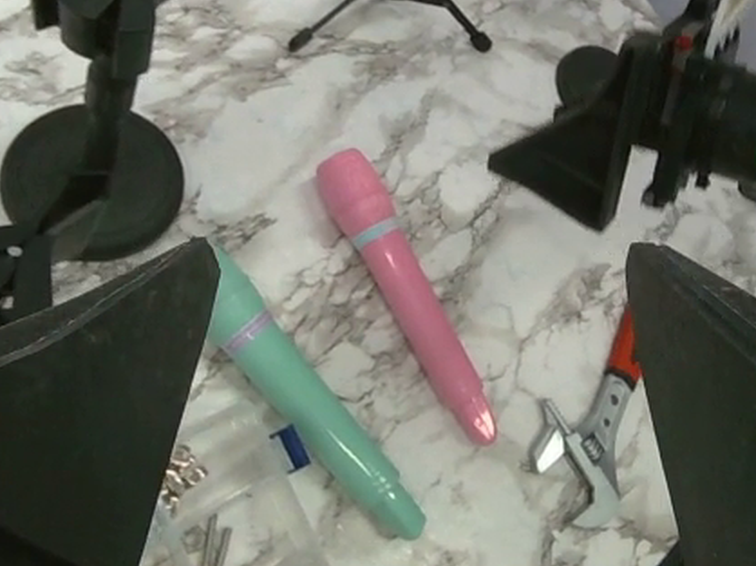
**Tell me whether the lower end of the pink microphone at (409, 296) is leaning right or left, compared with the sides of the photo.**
right

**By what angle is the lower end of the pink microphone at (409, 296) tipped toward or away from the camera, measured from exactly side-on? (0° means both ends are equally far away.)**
away by 2 degrees

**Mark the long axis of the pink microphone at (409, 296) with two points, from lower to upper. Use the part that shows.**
(489, 442) and (332, 155)

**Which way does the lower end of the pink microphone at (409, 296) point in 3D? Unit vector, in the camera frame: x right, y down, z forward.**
(0.48, 0.88, 0.00)

